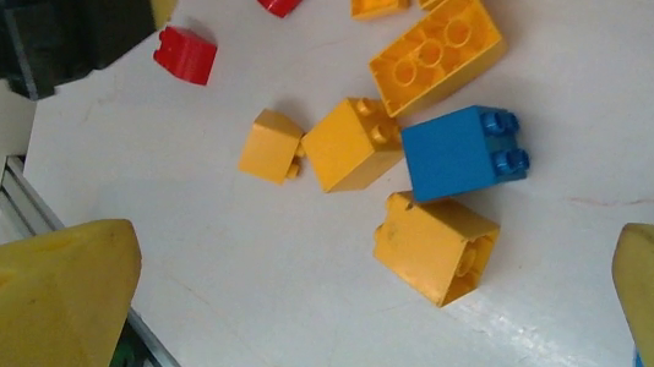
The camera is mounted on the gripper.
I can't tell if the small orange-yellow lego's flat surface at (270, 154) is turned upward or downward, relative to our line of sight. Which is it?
Down
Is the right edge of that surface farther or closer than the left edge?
Closer
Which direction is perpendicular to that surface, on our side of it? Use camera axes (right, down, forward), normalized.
(-0.09, 0.40, -0.91)
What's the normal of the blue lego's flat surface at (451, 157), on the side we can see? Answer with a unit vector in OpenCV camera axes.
(-0.68, 0.06, -0.73)
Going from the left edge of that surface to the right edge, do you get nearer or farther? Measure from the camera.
Nearer
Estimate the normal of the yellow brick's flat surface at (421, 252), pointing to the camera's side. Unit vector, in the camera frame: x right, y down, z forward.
(-0.68, 0.05, -0.73)
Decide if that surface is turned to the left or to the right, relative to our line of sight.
Left
